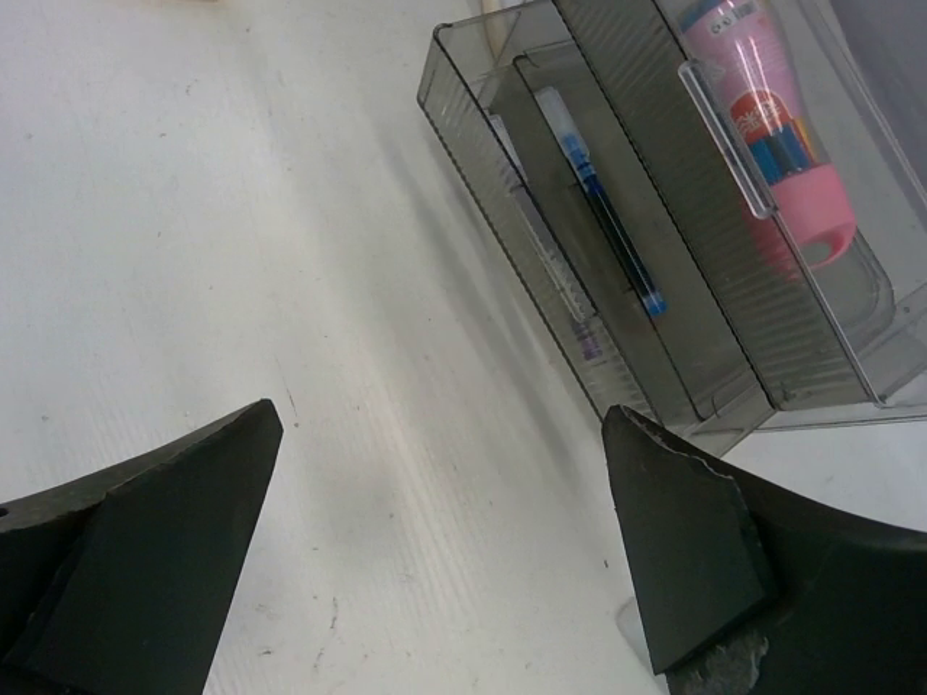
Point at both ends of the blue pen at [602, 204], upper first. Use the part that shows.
[543, 88] and [658, 315]
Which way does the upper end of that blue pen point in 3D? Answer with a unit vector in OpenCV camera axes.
x=-0.43, y=-0.90, z=0.08
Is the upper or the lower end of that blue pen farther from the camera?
Upper
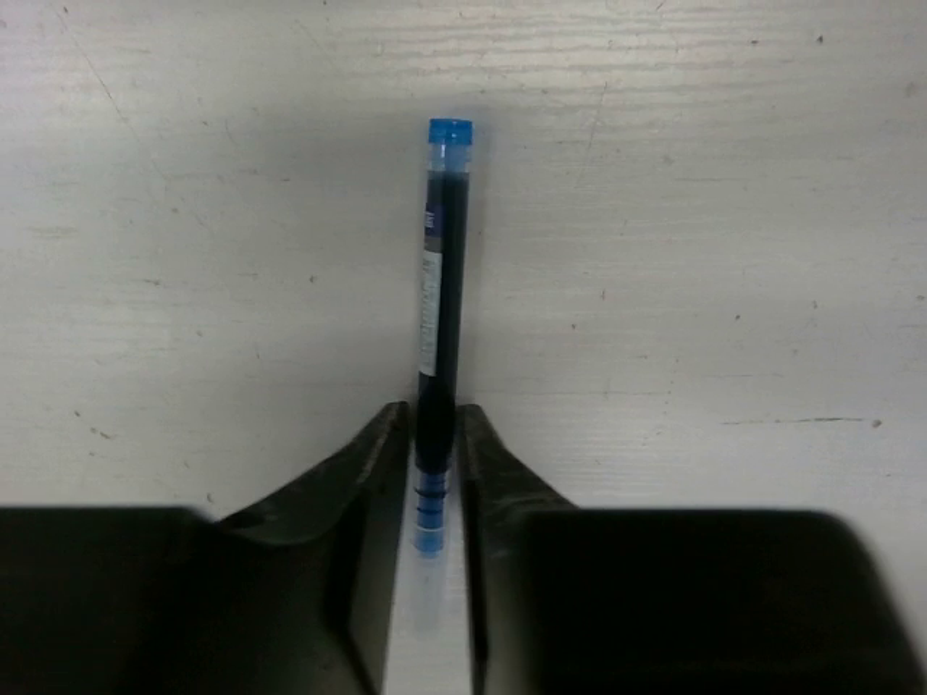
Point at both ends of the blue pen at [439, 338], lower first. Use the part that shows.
[425, 553] and [453, 119]
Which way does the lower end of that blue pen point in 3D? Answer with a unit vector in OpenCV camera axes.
x=-0.07, y=0.94, z=0.35
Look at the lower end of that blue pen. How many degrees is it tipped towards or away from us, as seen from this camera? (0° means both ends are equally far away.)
22 deg away
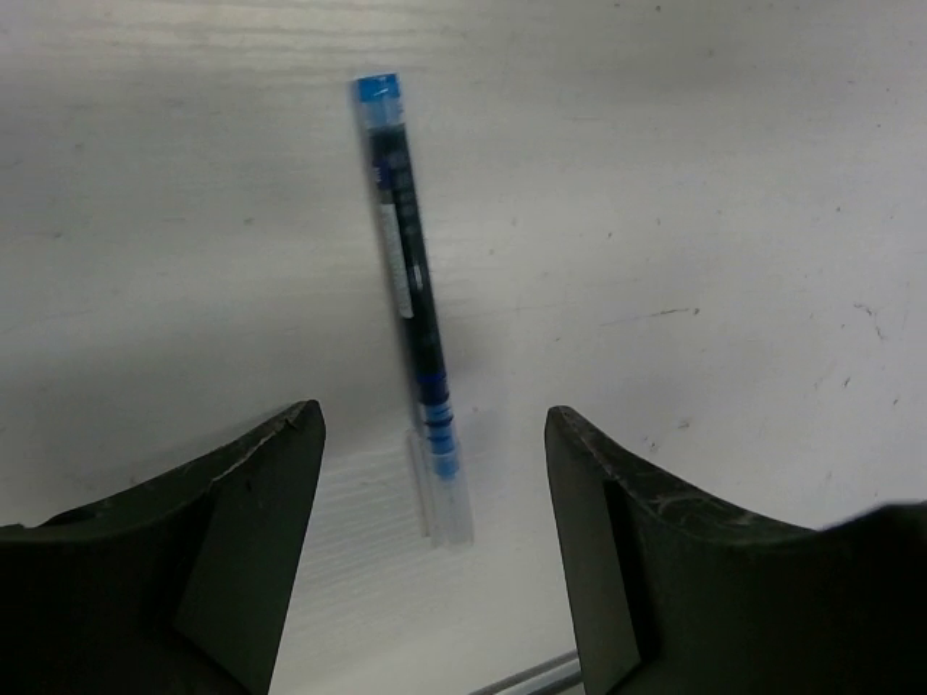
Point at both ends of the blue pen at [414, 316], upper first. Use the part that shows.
[376, 74] and [451, 545]
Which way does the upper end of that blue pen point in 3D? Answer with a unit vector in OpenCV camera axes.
x=-0.11, y=-0.89, z=-0.45
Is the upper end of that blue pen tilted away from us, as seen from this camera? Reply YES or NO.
NO
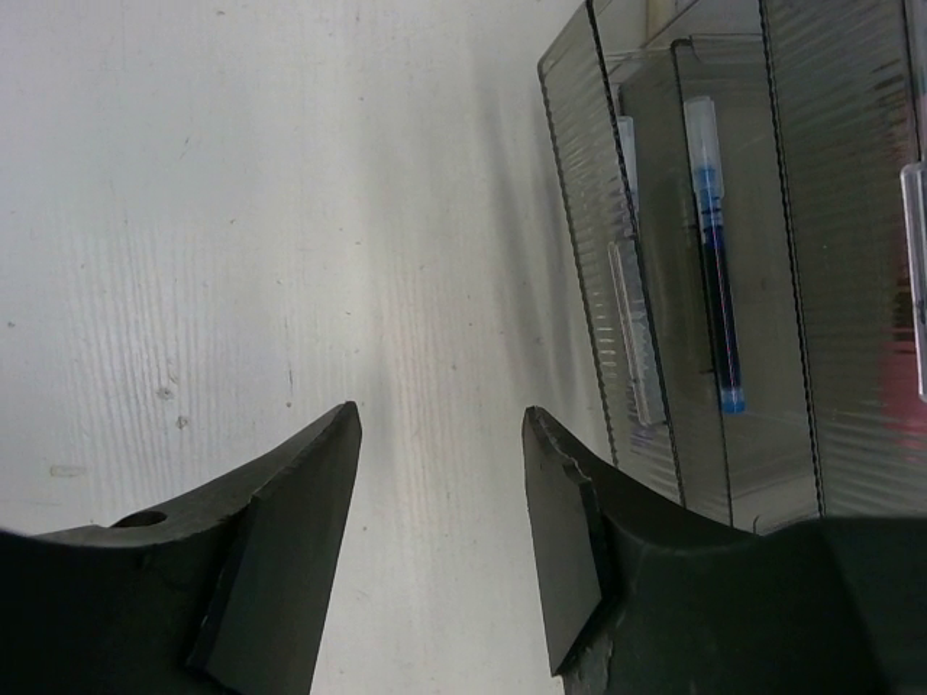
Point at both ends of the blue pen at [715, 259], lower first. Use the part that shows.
[732, 413] and [696, 97]
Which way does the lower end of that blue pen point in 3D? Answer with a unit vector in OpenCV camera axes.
x=0.15, y=0.99, z=0.06
